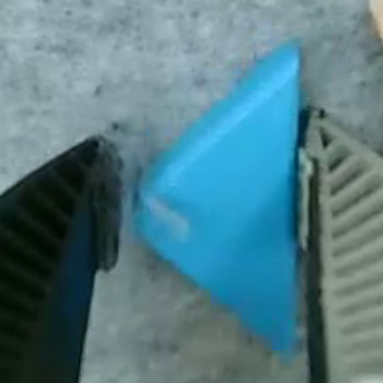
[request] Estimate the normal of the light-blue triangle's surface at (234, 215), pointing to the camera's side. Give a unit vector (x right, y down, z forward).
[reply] x=0.00, y=0.50, z=-0.87
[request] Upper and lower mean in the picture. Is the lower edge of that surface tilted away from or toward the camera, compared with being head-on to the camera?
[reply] Away.
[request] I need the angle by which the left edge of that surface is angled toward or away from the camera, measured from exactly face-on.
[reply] 3° toward.
